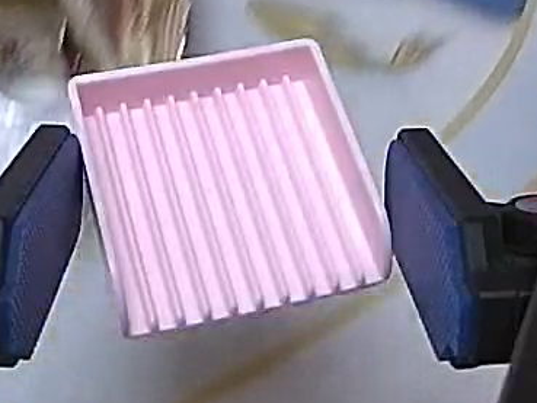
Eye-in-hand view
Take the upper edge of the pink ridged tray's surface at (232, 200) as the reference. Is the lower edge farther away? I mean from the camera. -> No
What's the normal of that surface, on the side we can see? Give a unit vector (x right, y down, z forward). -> x=0.08, y=-0.44, z=-0.89
